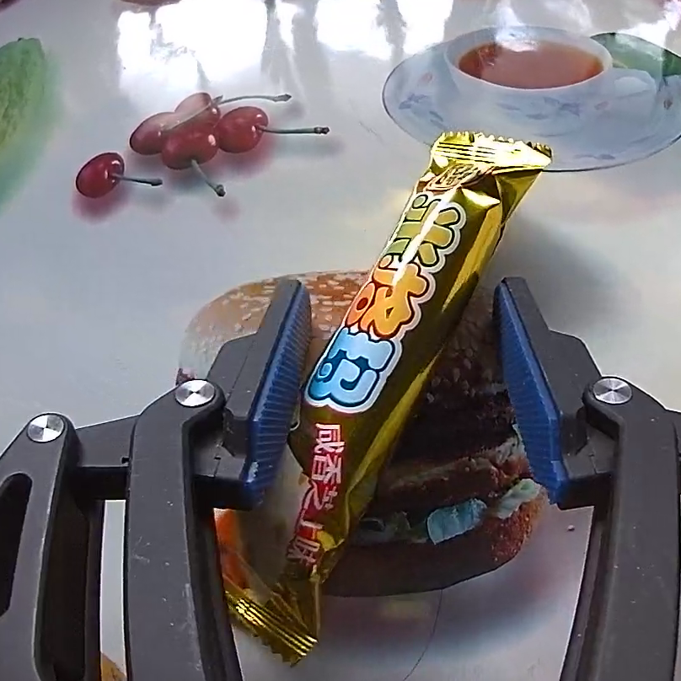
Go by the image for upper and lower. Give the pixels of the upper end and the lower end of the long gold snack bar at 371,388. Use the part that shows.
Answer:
490,122 and 240,638
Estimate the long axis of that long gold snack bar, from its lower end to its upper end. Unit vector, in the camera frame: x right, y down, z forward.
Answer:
(0.44, -0.87, 0.21)
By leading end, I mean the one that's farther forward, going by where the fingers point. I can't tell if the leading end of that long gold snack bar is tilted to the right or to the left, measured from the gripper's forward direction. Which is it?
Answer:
right
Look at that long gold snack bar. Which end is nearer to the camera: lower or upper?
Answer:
lower
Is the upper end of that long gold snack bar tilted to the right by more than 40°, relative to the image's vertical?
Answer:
no
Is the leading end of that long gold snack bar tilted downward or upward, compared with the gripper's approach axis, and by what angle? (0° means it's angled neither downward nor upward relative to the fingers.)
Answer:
39° up
